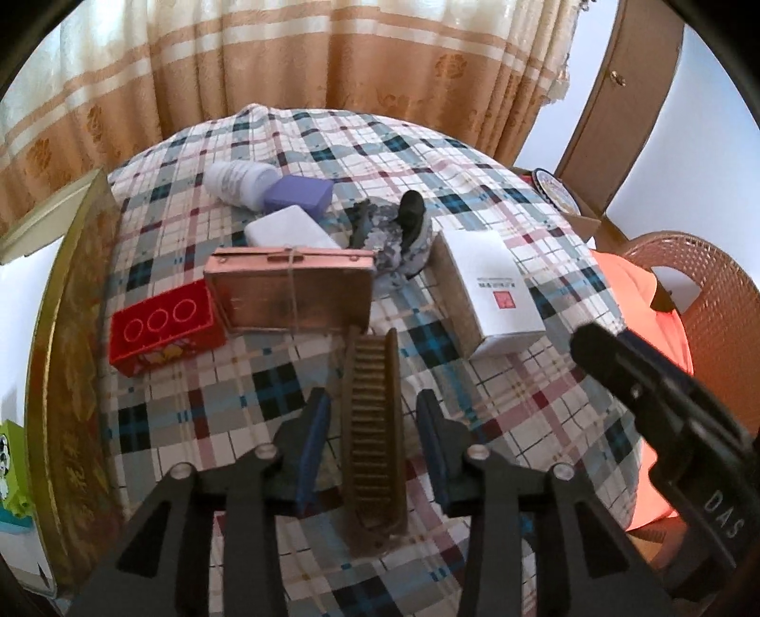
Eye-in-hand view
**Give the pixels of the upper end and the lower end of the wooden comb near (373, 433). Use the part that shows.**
(368, 329) and (378, 536)

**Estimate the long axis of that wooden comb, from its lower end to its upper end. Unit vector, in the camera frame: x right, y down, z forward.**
x=-0.06, y=-0.74, z=0.67

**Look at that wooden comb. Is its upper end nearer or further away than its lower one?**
further away

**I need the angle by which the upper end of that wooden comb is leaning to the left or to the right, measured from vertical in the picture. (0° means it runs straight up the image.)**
left by 3 degrees

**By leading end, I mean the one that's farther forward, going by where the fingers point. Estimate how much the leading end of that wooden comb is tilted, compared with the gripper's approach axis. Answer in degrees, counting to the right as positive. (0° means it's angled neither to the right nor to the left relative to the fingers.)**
-3

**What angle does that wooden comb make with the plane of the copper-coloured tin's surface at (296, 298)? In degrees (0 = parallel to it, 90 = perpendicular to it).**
87 degrees

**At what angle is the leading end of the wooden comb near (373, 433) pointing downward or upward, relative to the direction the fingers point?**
up by 36 degrees

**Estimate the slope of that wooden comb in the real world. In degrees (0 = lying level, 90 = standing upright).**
9 degrees

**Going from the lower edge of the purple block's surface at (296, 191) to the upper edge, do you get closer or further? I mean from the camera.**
further

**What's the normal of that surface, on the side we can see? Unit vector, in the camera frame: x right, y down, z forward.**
x=0.15, y=-0.55, z=-0.82

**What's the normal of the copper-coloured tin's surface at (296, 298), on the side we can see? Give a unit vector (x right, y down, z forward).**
x=0.09, y=0.72, z=-0.69

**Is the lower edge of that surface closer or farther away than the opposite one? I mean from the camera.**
farther away

